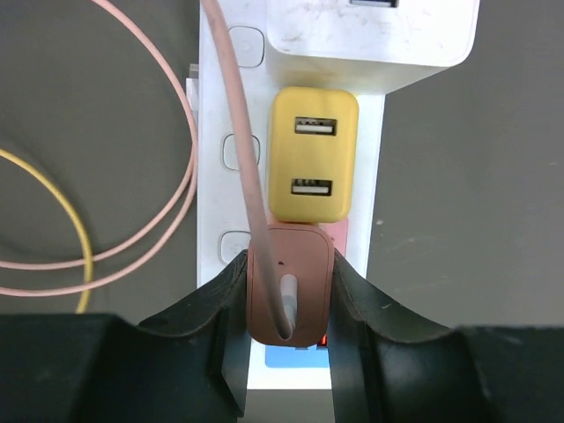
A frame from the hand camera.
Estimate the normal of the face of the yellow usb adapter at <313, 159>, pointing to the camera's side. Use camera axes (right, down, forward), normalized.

(-0.04, 0.21, -0.98)

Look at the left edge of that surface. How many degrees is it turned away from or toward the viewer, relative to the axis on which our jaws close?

1 degree away

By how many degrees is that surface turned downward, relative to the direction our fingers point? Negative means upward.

-38

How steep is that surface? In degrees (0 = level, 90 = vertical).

5 degrees

